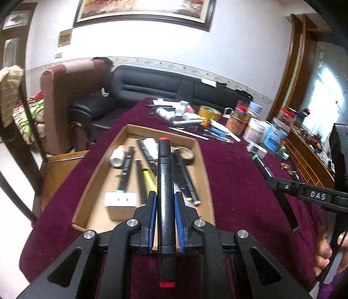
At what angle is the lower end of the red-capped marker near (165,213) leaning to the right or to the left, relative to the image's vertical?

To the right by 2 degrees

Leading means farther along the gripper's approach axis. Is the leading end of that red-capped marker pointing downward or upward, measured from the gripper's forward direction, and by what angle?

Upward by 40 degrees

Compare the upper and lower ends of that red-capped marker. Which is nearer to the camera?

The lower end

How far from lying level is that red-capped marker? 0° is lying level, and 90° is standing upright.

15 degrees

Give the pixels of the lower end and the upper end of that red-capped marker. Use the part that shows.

(168,287) and (162,137)

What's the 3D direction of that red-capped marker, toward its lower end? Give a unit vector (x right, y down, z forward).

(0.07, 0.78, -0.62)

